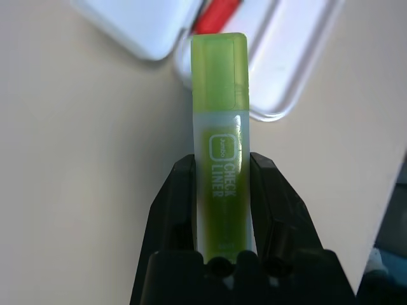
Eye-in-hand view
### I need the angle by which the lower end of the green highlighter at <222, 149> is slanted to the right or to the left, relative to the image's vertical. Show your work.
Ends: lower <225, 262>; upper <219, 34>
Result: right by 1°

